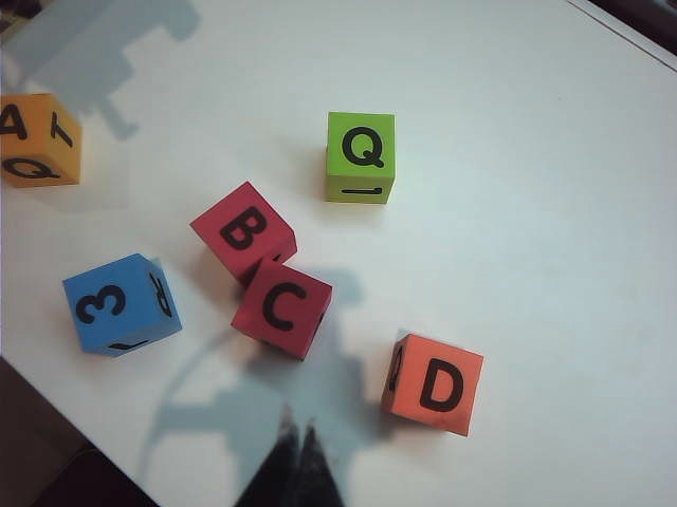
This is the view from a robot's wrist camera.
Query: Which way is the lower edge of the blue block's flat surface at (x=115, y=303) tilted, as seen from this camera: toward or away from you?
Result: toward me
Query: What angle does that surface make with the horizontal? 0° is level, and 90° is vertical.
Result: 1°
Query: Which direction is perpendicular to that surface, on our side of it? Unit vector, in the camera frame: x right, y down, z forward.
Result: [0.03, -0.29, -0.96]
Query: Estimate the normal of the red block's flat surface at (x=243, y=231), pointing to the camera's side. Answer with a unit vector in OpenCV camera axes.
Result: [0.05, -0.28, -0.96]
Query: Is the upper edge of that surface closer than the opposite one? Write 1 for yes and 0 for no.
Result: 0
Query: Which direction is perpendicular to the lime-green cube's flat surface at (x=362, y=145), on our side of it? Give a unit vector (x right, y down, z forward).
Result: [0.03, -0.28, -0.96]
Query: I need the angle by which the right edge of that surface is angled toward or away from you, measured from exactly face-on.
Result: 5° away from me
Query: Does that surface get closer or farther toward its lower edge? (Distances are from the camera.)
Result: closer
